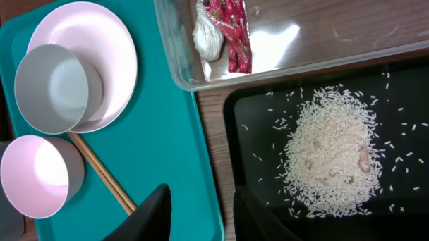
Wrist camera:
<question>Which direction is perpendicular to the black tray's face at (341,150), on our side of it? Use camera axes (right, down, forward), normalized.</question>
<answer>(-0.16, 0.08, -0.98)</answer>
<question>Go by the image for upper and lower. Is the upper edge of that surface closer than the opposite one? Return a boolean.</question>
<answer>true</answer>
